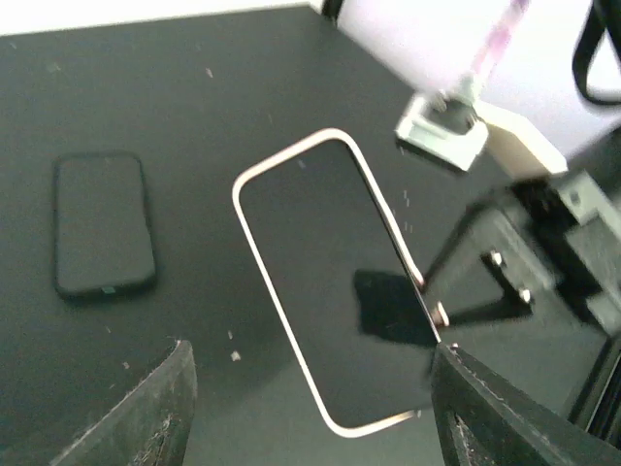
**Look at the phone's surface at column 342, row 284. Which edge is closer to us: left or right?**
The right edge

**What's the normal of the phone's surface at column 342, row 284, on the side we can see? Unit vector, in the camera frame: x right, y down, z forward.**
x=-0.22, y=-0.01, z=-0.97

